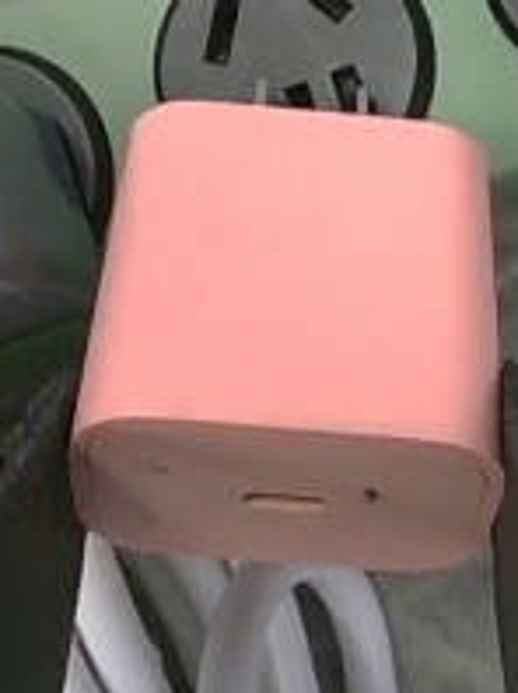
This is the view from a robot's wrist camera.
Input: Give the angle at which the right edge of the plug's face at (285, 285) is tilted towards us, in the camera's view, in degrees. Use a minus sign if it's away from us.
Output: 0
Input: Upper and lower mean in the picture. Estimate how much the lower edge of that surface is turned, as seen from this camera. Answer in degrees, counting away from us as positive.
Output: -35
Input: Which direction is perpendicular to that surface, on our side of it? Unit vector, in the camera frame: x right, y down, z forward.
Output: (-0.01, -0.54, -0.84)
